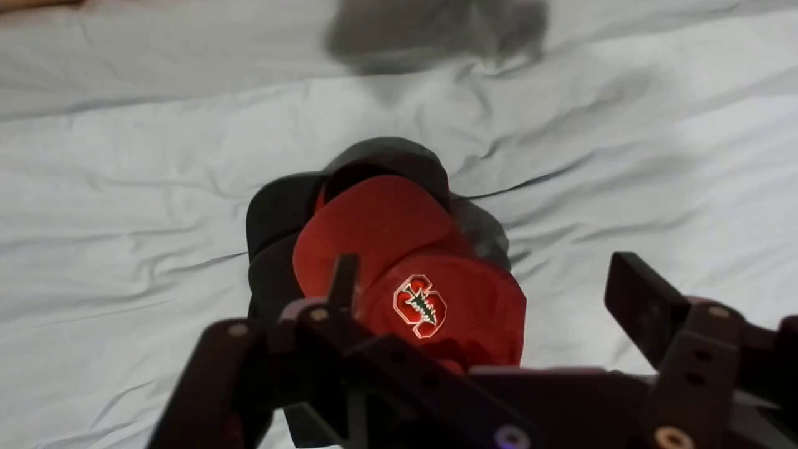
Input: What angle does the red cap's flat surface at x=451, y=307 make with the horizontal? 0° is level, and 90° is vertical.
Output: 17 degrees
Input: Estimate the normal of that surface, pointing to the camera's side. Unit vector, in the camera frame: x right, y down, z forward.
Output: x=0.06, y=0.06, z=-1.00
